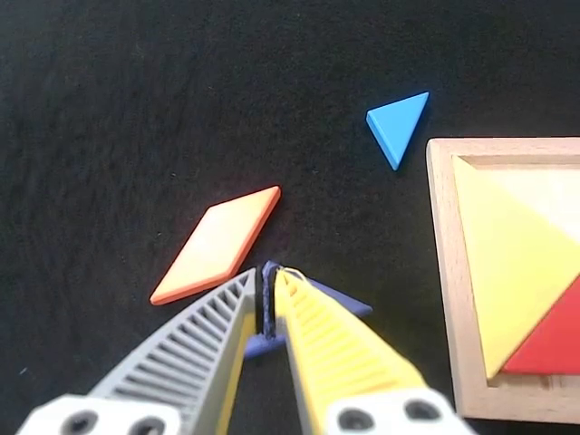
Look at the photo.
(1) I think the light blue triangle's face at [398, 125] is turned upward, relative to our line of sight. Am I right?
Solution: Yes
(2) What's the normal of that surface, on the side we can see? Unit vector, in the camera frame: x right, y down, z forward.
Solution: x=-0.05, y=-0.43, z=-0.90
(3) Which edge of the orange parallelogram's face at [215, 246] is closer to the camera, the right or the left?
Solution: The right edge
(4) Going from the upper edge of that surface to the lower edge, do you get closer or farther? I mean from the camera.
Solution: Closer
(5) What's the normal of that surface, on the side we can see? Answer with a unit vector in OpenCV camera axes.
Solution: x=-0.14, y=-0.44, z=-0.88
